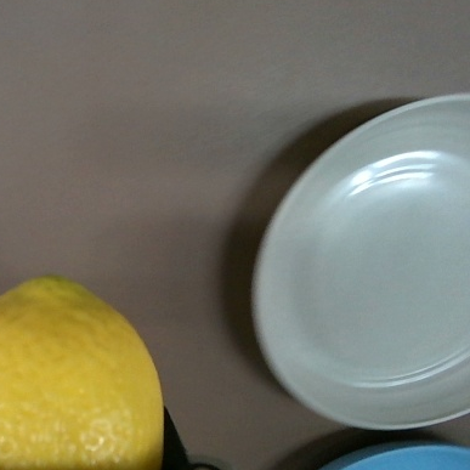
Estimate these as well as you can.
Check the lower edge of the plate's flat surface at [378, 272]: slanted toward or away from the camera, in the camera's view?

Away from the camera.

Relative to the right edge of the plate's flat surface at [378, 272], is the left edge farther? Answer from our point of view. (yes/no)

No.

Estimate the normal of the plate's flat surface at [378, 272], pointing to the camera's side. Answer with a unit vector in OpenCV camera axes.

(0.35, 0.20, -0.92)

